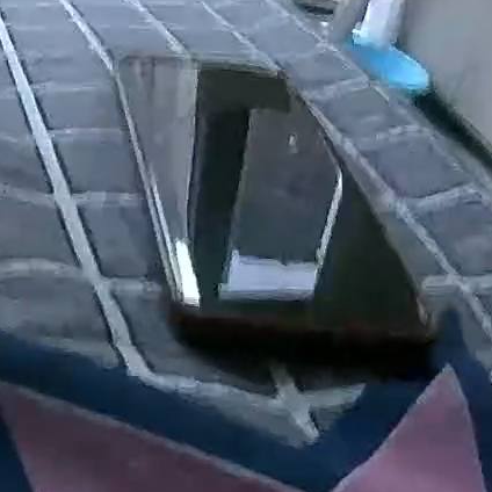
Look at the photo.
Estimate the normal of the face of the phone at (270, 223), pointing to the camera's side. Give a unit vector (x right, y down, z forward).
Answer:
(0.18, -0.80, -0.57)
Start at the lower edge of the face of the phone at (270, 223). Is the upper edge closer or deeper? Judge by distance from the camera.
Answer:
Deeper
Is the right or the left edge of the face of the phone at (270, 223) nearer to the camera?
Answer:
Left
